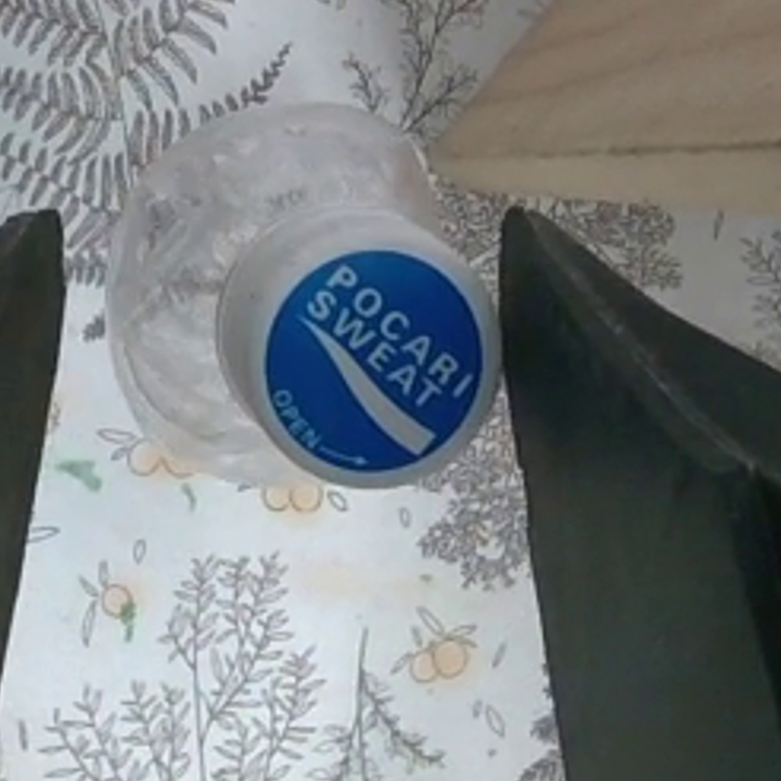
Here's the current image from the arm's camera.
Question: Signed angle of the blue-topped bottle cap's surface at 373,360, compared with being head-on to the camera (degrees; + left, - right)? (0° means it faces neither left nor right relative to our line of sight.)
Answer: -9

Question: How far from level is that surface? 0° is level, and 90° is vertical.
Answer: 1°

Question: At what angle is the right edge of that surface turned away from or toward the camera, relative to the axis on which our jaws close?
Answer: away from the camera by 6°

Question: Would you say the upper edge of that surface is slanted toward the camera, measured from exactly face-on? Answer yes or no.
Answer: yes

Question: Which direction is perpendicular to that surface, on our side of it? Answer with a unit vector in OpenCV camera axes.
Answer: (0.17, 0.18, -0.97)

